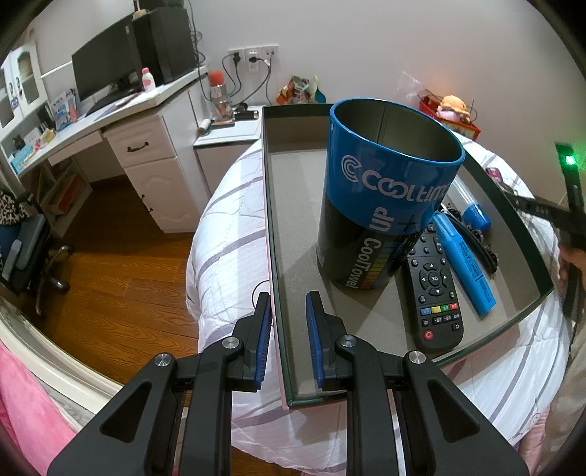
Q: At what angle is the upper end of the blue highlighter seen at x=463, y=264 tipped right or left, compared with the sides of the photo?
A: 25 deg left
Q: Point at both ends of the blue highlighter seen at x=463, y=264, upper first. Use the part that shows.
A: x=436, y=213 and x=484, y=316
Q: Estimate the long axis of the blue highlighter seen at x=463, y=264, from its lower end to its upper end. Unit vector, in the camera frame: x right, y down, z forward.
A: (-0.25, -0.84, 0.49)
